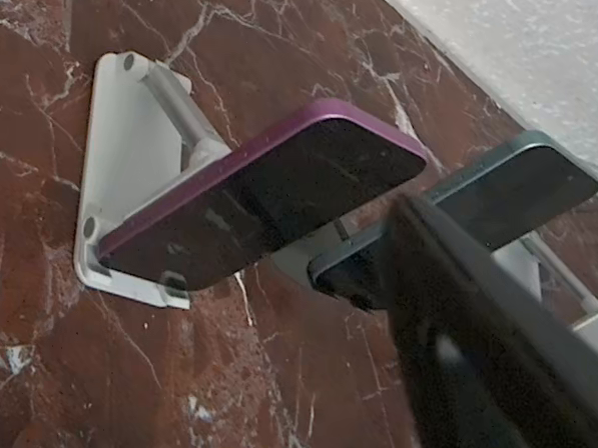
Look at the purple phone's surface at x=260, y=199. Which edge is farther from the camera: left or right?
right
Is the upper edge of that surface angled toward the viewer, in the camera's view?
yes
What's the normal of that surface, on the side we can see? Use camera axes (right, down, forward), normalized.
[0.22, 0.89, -0.39]
